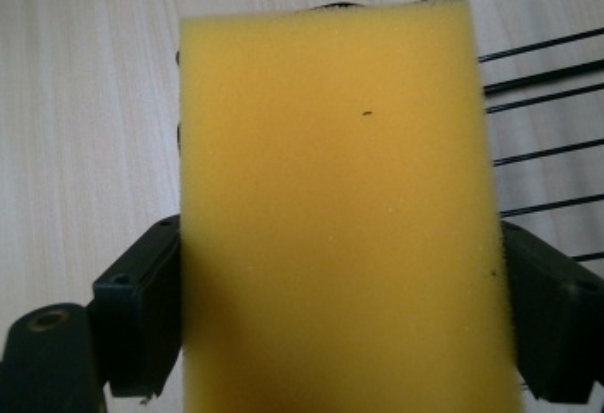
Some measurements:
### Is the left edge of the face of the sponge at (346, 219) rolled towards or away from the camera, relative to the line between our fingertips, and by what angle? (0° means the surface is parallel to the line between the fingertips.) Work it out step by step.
Normal (right, down, forward): x=-0.02, y=-0.09, z=-1.00
Line between the fingertips: x=1.00, y=0.01, z=0.02
Result: 2 degrees away.

